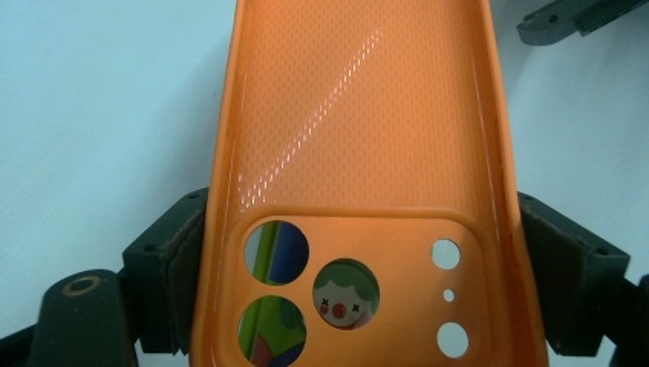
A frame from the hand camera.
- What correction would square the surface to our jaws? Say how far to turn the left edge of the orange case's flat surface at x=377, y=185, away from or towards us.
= turn it 1 degree away from us
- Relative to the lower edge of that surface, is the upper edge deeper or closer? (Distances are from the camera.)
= deeper
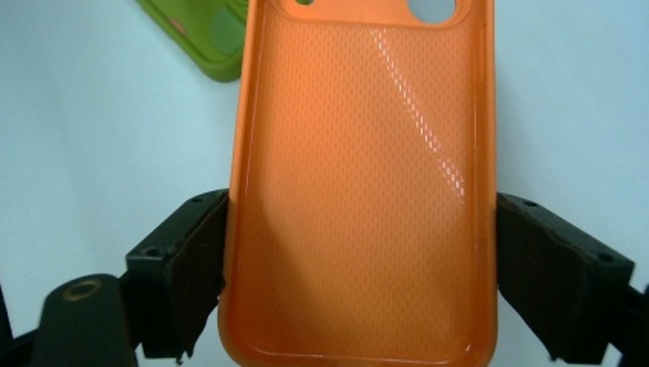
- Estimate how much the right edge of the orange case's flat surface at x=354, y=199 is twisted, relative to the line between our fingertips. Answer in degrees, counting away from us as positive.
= -2
